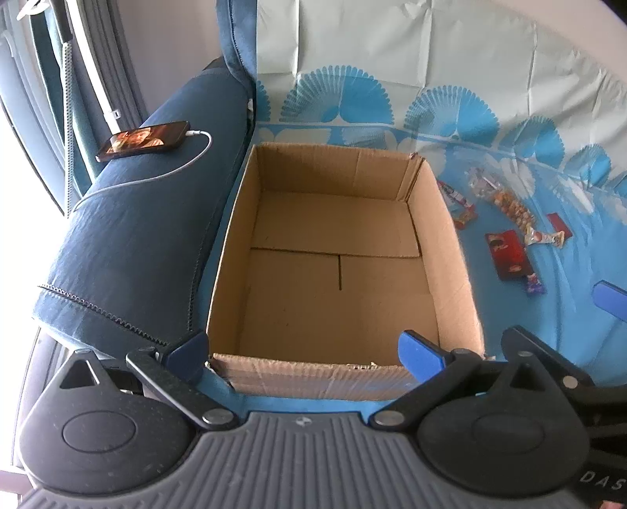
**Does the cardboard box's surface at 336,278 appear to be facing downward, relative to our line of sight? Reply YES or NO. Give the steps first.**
Normal (right, down, forward): x=0.05, y=-0.58, z=-0.81
Result: NO

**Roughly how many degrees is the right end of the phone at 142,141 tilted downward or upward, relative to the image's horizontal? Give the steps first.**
Ends: right 190,132; left 95,152
Result: 12 degrees up

